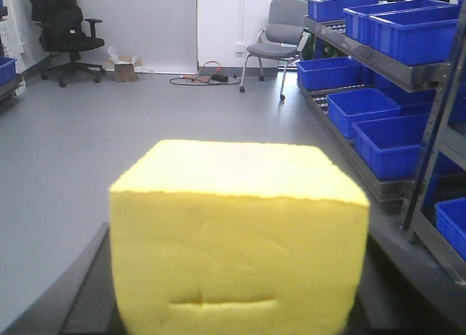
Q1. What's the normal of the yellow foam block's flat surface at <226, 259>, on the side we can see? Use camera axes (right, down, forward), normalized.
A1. [0.01, 0.32, -0.95]

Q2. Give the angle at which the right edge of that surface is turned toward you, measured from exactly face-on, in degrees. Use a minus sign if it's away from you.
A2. 0

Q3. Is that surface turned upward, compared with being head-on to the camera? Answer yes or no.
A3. No

